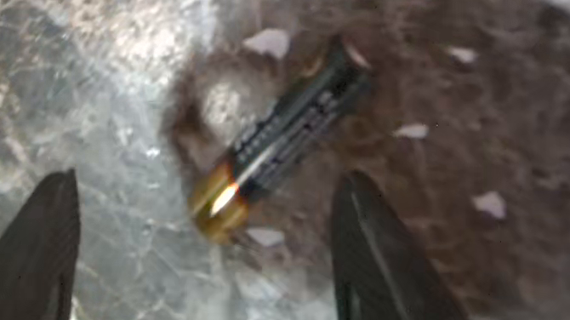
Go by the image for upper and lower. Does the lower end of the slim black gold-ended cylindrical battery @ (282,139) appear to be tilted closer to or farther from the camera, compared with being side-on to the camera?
Farther
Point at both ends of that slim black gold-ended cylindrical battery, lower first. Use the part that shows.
(197,226) and (362,56)
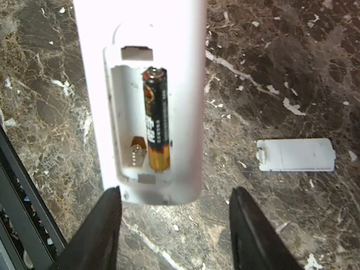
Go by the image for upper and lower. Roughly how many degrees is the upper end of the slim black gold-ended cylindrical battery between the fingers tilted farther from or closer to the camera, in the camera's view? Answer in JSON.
{"direction": "closer", "degrees": 35}
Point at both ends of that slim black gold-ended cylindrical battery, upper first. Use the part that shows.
(154,67) and (159,171)
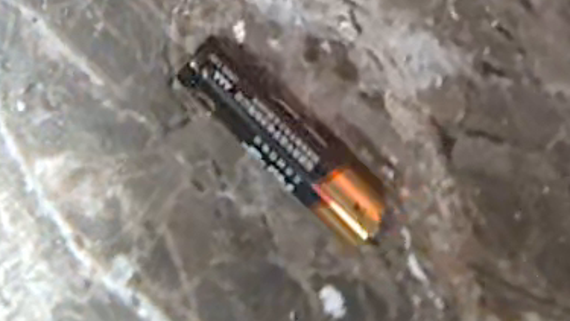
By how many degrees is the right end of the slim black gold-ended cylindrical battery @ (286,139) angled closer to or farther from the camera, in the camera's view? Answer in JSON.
{"direction": "farther", "degrees": 5}
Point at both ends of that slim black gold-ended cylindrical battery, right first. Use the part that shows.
(380,229) and (195,52)
